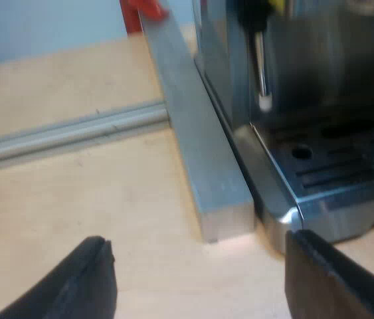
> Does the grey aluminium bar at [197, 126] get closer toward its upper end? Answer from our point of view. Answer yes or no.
no
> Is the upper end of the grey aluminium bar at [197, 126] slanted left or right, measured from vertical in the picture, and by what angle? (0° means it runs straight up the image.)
left by 20 degrees
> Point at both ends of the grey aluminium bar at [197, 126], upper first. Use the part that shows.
[155, 10] and [236, 236]
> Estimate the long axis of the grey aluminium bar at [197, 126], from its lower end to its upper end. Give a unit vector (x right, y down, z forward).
[-0.20, -0.66, 0.72]
